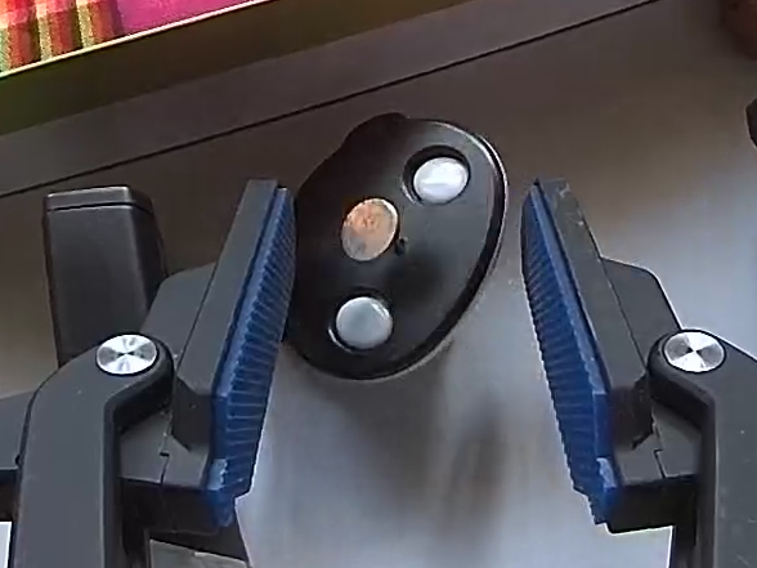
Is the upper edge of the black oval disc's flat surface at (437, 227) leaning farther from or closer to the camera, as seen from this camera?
Farther
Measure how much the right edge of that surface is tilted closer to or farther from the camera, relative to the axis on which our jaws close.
16° closer
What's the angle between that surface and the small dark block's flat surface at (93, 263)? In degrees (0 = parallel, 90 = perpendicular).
28°
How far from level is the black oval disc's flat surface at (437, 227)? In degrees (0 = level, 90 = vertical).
17°
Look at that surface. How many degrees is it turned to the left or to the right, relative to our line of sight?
15° left
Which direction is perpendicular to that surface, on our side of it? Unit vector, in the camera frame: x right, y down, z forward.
x=-0.30, y=-0.32, z=-0.90
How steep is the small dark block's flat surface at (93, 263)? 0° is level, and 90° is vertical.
11°
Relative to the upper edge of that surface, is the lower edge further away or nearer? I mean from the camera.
Nearer
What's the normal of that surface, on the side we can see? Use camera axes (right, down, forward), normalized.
x=0.19, y=-0.31, z=-0.93
